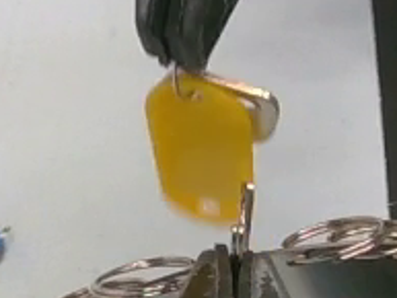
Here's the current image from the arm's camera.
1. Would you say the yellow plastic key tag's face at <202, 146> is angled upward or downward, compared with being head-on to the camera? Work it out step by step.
Normal (right, down, forward): x=-0.16, y=0.72, z=-0.67
Result: downward
